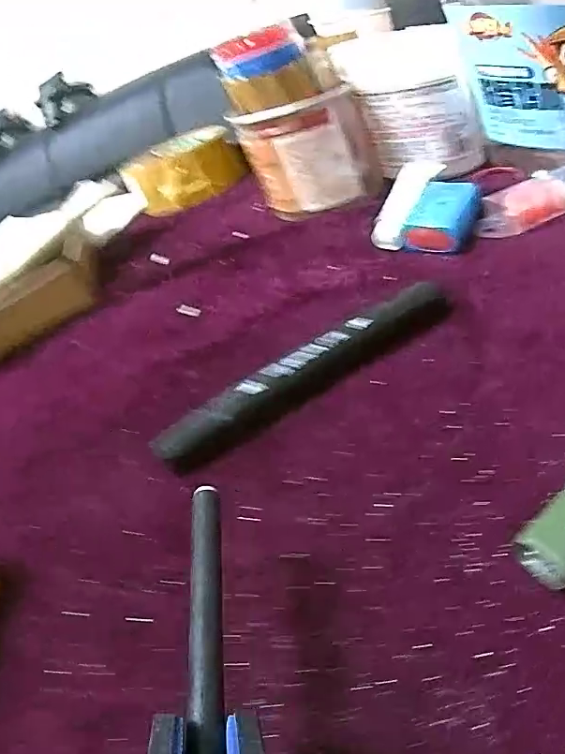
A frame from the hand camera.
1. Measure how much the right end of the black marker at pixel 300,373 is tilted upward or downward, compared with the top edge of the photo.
upward by 31 deg
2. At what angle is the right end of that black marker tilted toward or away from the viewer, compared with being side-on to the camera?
away from the viewer by 16 deg
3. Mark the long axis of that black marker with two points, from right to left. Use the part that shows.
442,292 and 160,462
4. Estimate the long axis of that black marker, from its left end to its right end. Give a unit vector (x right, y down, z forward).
(0.82, -0.52, 0.23)
